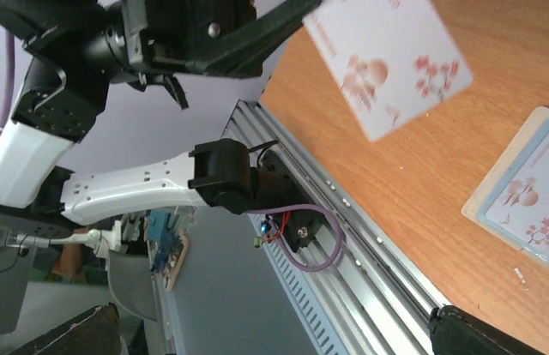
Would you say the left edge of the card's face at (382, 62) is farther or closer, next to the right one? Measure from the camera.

farther

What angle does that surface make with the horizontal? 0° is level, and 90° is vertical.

29°

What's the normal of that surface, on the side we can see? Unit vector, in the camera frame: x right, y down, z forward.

x=-0.58, y=0.13, z=-0.81

